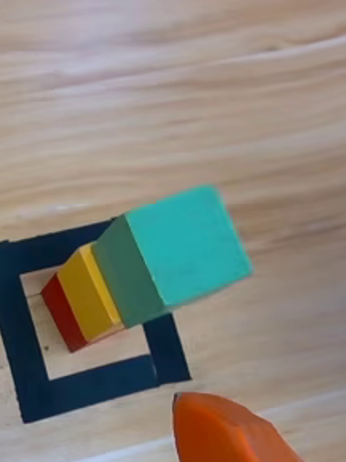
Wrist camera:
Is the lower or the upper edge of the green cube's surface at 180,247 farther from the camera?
Upper.

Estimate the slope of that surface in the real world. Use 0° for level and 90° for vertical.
3 deg.

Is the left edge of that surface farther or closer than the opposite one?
Closer.

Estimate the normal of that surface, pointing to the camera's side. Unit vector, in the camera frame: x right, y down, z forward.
x=0.39, y=-0.32, z=-0.86

